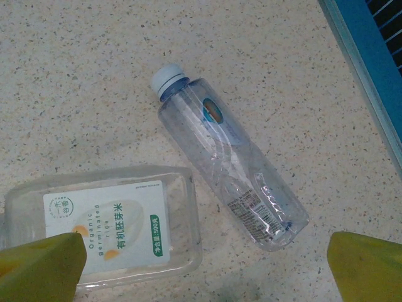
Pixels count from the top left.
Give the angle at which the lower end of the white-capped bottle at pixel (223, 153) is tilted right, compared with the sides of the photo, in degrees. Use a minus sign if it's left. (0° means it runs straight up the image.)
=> 35
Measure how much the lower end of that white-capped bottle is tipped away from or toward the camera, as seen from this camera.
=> toward the camera by 3 degrees
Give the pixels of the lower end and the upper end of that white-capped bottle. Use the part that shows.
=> (287, 244) and (162, 67)
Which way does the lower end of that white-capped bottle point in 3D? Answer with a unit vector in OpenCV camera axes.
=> [0.57, 0.82, -0.11]
